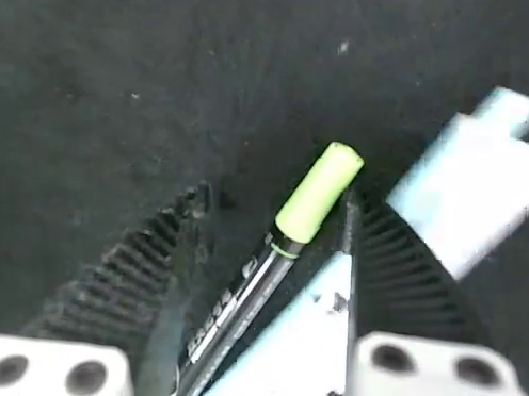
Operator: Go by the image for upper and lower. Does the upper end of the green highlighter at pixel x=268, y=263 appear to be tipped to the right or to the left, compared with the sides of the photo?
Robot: right
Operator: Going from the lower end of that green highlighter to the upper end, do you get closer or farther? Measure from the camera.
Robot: closer
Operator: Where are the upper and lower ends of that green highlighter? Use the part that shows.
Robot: x=351, y=148 and x=175, y=394
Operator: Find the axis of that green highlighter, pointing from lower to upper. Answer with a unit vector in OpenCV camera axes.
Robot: (0.52, -0.76, -0.38)
